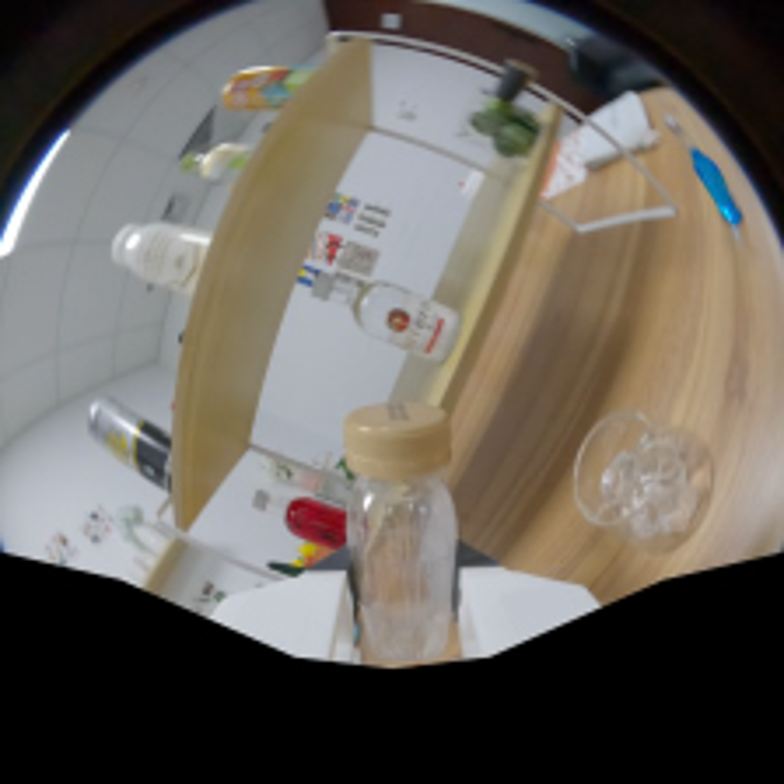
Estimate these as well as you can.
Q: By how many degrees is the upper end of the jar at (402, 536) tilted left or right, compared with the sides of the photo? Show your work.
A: Ends: upper (393, 404); lower (410, 663)
Result: 4 degrees left
